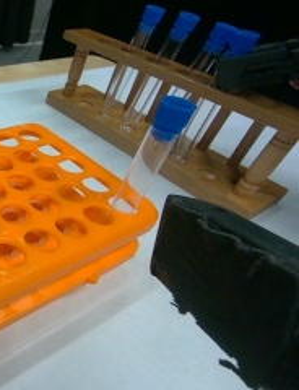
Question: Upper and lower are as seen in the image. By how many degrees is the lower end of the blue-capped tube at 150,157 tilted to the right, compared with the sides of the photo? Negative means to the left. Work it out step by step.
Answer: Ends: lower 121,212; upper 182,97
Result: -28

